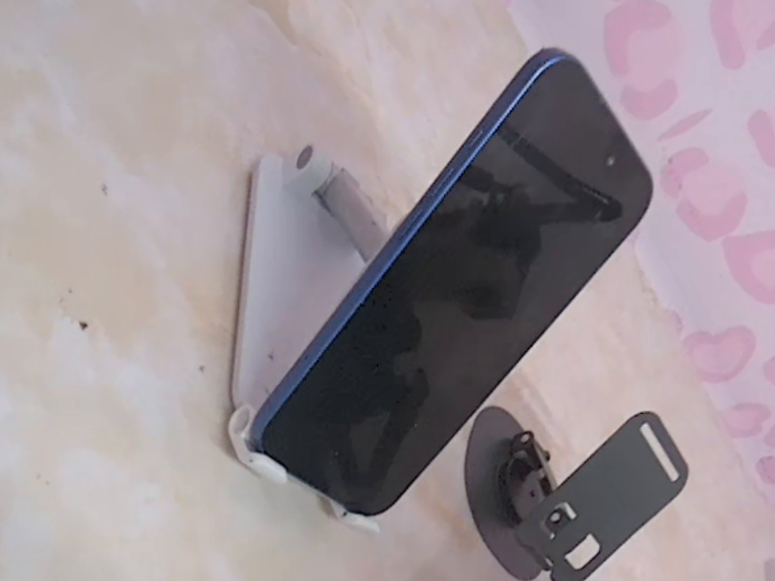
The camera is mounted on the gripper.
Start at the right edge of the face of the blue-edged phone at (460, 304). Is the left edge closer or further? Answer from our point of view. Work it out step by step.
Normal (right, down, forward): [0.41, 0.44, -0.80]
Result: closer
